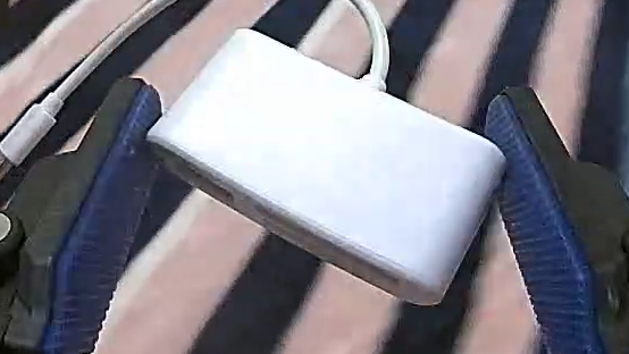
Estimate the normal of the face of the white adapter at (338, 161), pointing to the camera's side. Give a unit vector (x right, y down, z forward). [0.01, -0.41, -0.91]
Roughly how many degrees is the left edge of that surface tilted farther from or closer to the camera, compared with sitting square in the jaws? 0°.
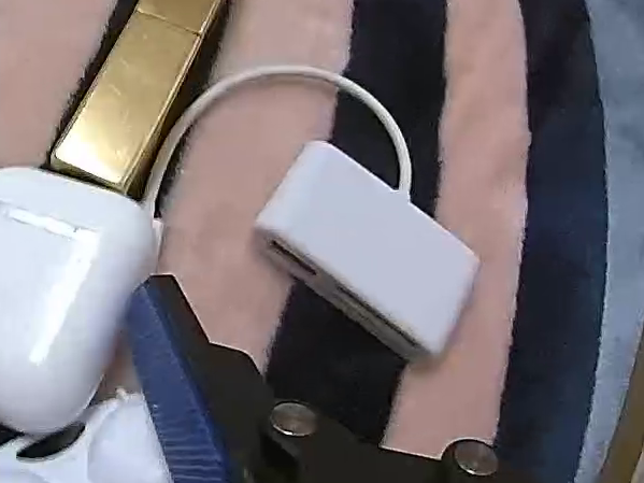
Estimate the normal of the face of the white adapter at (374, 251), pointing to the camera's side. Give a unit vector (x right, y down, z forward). [0.32, -0.33, -0.89]
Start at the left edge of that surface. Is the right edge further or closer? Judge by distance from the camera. Further.
